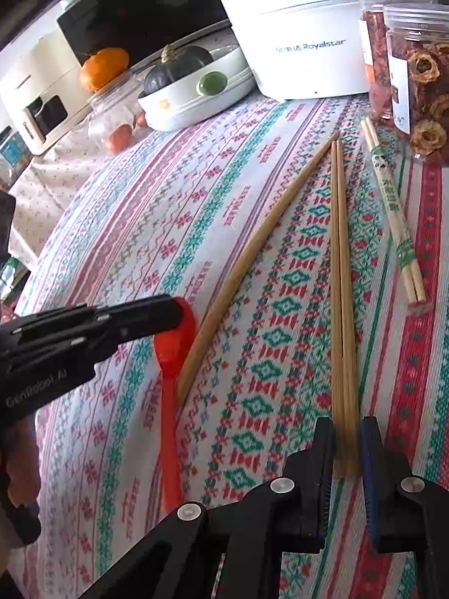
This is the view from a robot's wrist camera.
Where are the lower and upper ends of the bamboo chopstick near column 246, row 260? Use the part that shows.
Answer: column 174, row 403 and column 338, row 130
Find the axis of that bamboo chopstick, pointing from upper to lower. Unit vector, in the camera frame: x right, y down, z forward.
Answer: x=-0.47, y=0.85, z=-0.25
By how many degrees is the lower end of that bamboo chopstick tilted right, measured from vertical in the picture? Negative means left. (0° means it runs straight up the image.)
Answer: -31
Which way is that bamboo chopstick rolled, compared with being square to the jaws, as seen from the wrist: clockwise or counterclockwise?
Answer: Clockwise
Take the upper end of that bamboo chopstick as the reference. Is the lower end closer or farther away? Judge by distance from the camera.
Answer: Closer
